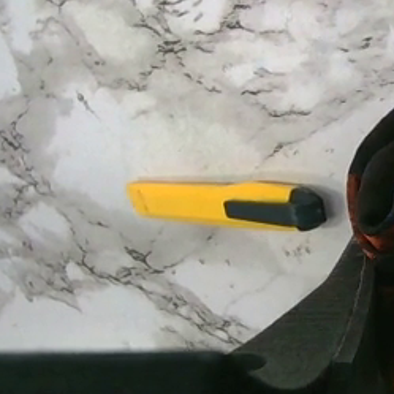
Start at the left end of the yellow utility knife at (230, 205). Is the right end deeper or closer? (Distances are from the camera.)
Closer

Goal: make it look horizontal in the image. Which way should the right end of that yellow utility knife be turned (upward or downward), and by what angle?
Turn it up by 5 degrees

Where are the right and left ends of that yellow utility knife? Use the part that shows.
(325, 213) and (126, 196)

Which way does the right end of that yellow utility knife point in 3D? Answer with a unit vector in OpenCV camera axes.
[0.56, 0.05, -0.83]

